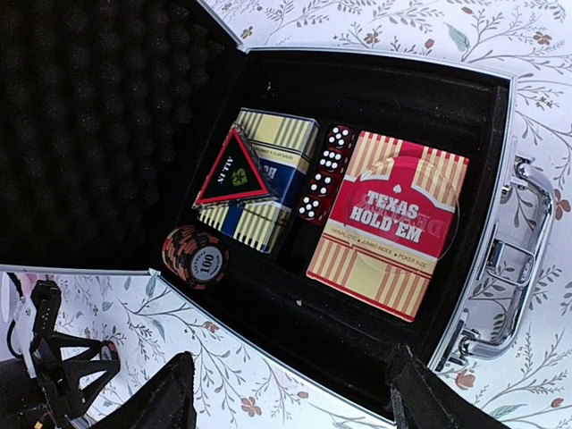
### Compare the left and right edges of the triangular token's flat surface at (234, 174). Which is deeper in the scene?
The left edge

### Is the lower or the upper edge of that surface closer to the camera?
The lower edge

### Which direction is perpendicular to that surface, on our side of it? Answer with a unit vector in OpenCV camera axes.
x=-0.47, y=-0.20, z=-0.86

